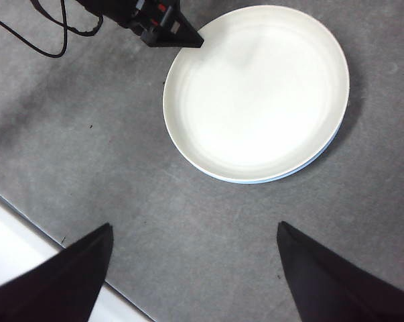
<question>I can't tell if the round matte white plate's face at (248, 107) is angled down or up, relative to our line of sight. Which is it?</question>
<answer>up</answer>
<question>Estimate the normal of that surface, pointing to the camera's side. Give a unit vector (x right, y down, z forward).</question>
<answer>[-0.25, -0.26, -0.93]</answer>
